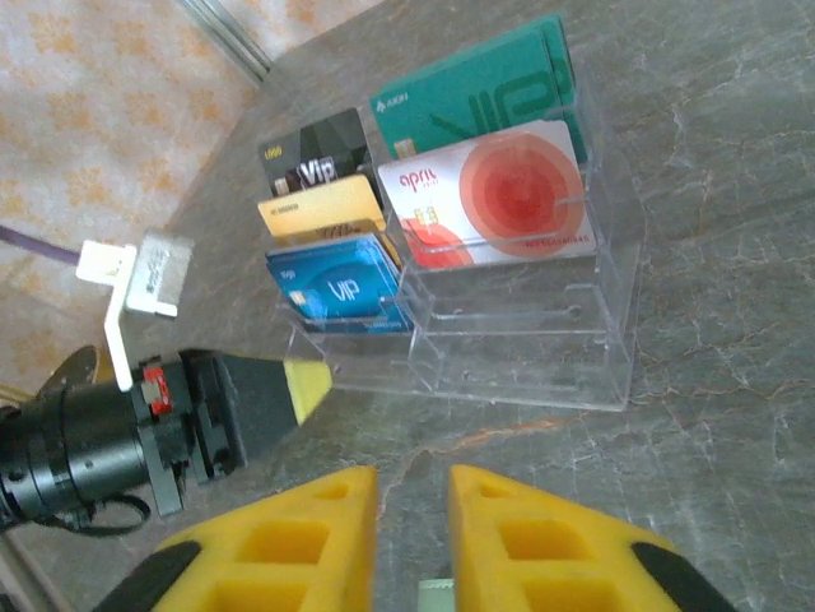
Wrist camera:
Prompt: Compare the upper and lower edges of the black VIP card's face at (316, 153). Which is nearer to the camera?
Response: upper

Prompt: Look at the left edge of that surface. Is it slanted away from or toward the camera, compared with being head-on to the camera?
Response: away

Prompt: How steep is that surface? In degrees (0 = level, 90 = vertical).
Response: 49 degrees

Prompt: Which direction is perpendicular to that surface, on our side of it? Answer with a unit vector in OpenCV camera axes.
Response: (-0.58, 0.34, -0.74)

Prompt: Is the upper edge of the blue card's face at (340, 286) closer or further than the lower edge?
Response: closer

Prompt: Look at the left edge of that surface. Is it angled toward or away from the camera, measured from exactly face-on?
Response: away

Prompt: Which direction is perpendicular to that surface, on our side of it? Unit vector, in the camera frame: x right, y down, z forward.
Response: (-0.50, 0.57, -0.65)

